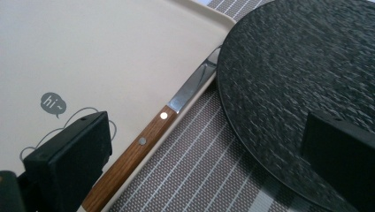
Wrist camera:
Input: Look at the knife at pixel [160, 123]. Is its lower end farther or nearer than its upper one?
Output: Nearer
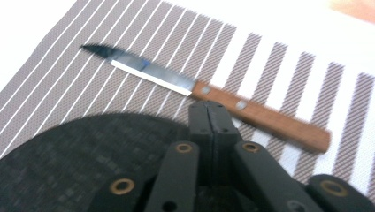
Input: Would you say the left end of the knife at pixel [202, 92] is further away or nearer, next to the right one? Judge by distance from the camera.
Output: Further away
